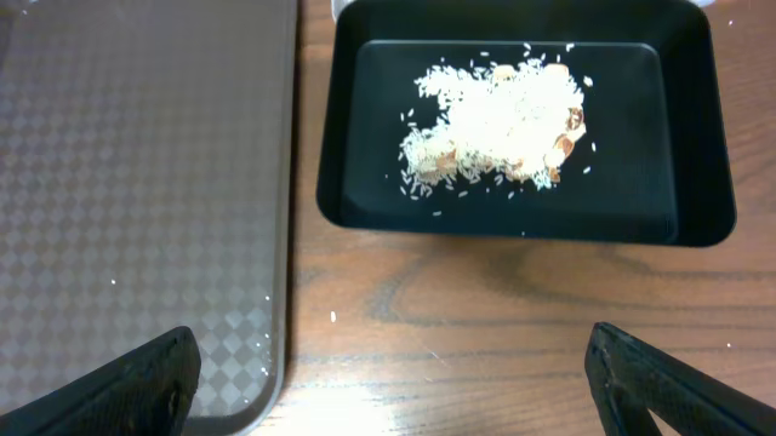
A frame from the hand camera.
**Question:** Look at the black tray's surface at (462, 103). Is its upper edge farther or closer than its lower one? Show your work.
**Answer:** Normal (right, down, forward): (-0.07, -0.22, -0.97)
Result: farther

